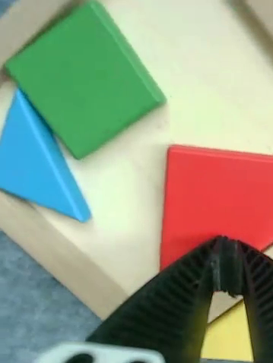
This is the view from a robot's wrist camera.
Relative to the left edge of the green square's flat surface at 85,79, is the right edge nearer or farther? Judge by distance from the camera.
Nearer
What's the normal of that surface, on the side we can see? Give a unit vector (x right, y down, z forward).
(-0.33, 0.27, -0.91)
